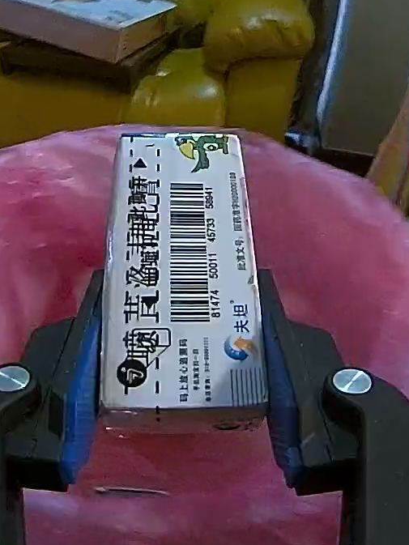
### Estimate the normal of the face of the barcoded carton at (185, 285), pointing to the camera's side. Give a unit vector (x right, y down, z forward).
x=0.07, y=-0.47, z=-0.88

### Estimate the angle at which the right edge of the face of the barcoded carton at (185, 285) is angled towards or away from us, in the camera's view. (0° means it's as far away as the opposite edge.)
Away from us by 2 deg.

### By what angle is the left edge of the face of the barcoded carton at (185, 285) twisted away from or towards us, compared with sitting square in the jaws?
Towards us by 1 deg.

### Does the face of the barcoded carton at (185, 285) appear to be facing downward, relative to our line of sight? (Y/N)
N

